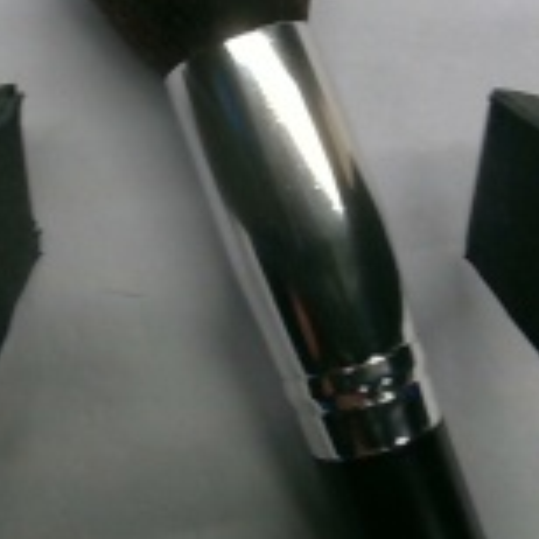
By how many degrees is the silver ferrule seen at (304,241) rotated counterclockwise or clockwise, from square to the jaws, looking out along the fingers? Counterclockwise by 22°.
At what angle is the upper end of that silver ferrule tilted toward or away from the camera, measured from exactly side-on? Toward by 2°.
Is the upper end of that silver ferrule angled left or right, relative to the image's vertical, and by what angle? Left by 21°.
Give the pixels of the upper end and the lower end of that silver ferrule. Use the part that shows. (228,39) and (384,451)
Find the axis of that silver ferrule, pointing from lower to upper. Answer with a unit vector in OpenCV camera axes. x=-0.35, y=-0.94, z=-0.04
